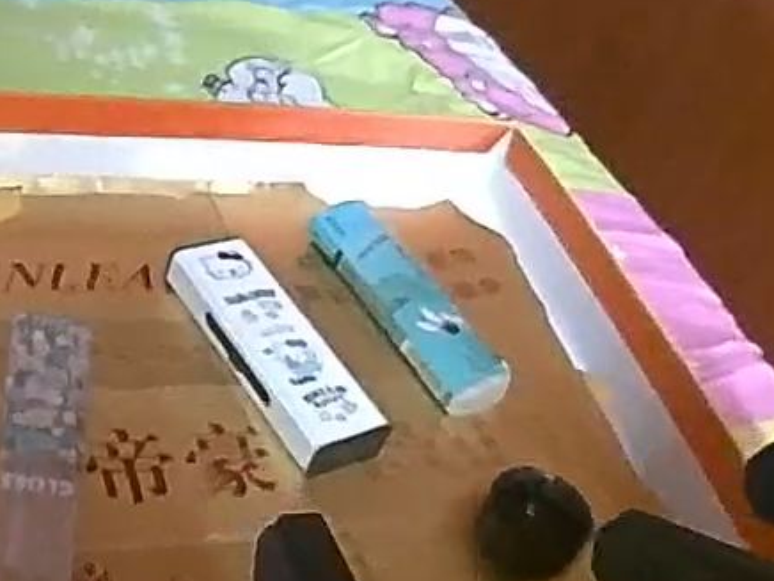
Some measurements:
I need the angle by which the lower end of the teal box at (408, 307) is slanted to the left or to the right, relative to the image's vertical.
right by 40 deg
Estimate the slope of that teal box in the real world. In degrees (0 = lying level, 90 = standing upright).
0 deg
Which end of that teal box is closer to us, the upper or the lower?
lower
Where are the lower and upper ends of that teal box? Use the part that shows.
(490, 408) and (324, 208)
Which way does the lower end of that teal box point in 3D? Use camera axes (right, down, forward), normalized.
[0.56, 0.66, -0.50]
